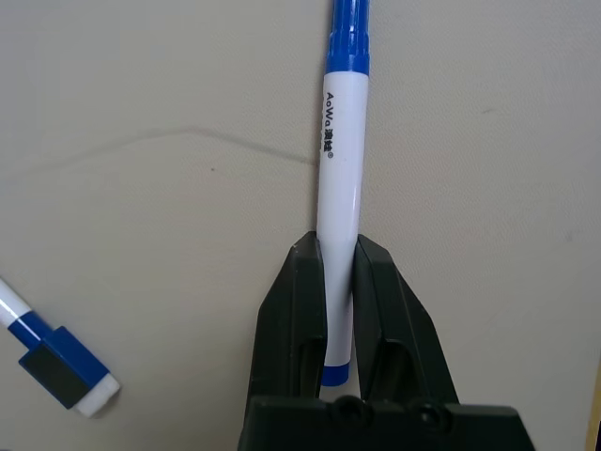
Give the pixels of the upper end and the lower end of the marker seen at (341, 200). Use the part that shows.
(344, 0) and (337, 386)
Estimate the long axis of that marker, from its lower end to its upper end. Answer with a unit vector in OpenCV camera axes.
x=0.00, y=-0.99, z=-0.15
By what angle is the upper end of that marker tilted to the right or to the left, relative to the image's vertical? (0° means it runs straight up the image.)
1° to the right.
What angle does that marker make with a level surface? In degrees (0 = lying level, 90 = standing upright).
2°.
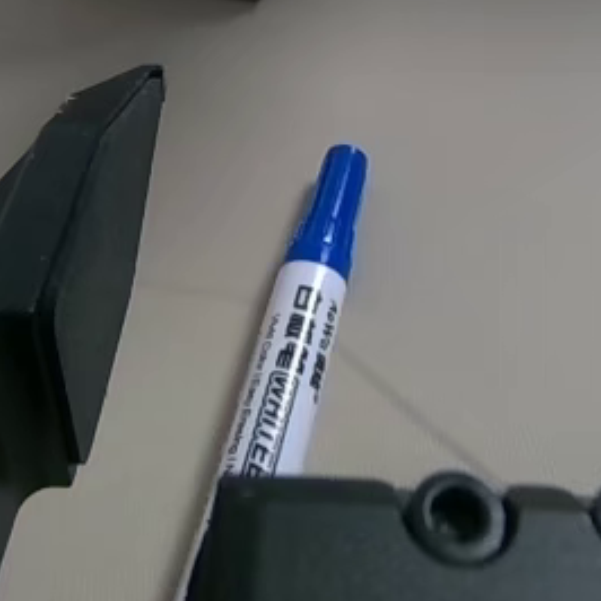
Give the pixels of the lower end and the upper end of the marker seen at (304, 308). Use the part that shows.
(255, 486) and (349, 146)
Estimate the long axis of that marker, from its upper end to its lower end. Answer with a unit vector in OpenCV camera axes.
x=-0.23, y=0.82, z=-0.51
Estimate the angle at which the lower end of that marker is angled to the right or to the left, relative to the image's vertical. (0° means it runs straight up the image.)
15° to the left.
